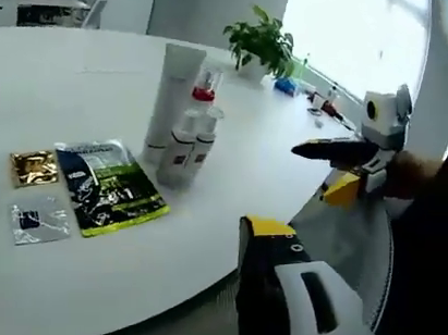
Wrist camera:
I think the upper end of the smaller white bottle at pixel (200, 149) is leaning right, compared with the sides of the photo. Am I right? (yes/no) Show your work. Ends: upper (213, 115); lower (185, 183)
Result: yes
